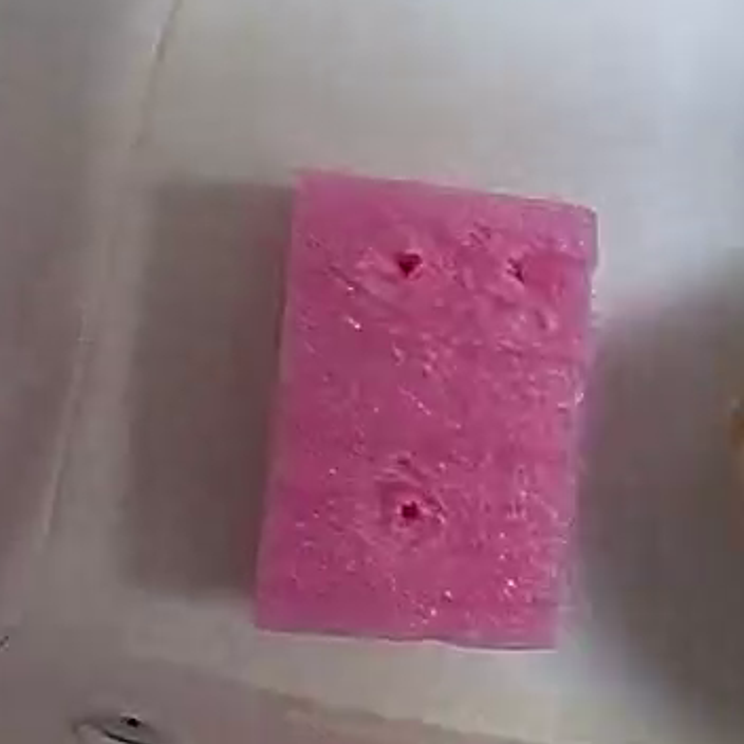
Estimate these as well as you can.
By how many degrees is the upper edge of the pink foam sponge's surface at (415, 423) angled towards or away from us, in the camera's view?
4° towards.

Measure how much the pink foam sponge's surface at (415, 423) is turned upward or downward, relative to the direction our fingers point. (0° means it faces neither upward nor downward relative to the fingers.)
26° up.

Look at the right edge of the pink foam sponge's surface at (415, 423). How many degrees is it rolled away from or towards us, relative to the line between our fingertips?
4° away.

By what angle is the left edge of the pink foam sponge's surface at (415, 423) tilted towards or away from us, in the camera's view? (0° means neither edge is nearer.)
8° towards.

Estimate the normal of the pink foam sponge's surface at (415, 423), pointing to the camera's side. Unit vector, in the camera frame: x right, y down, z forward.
x=0.10, y=0.03, z=-0.99

